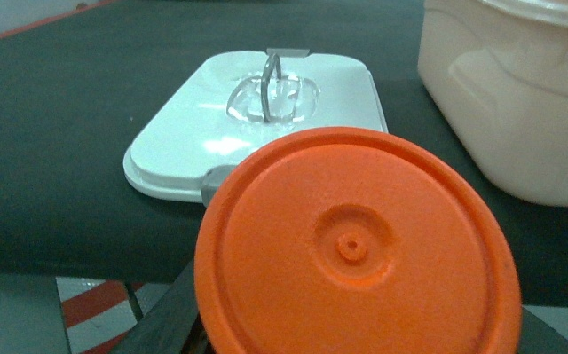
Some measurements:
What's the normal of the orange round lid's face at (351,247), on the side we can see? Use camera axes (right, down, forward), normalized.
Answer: (-0.02, -0.18, -0.98)
